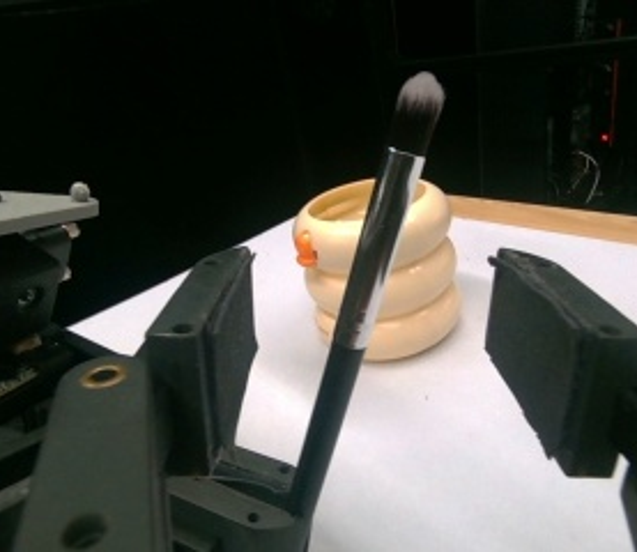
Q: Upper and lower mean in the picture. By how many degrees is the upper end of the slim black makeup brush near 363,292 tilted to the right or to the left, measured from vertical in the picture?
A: 17 deg right
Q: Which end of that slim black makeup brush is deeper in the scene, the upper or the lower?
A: Lower
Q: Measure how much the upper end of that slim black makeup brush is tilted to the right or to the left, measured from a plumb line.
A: 27 deg right
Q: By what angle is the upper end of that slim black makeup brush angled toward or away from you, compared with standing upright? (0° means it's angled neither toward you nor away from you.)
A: 6 deg away
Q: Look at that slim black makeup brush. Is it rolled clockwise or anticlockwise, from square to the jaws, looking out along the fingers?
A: Clockwise
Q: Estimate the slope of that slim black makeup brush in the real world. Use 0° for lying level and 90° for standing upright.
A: 63 deg
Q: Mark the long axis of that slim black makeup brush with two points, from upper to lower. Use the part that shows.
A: 430,73 and 296,515
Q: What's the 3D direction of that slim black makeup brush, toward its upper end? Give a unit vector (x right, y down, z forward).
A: [0.24, -0.91, -0.33]
